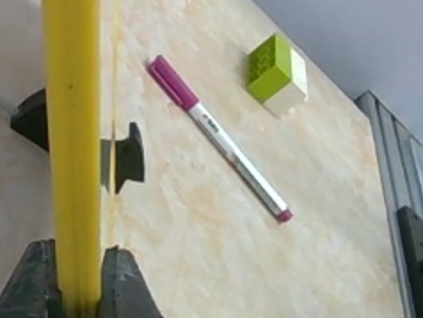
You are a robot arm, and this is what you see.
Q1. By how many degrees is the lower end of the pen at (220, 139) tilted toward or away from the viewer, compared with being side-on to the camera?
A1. away from the viewer by 6°

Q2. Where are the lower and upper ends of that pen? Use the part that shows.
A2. (289, 219) and (153, 60)

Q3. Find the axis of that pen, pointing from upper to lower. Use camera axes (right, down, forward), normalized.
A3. [0.64, 0.76, 0.11]

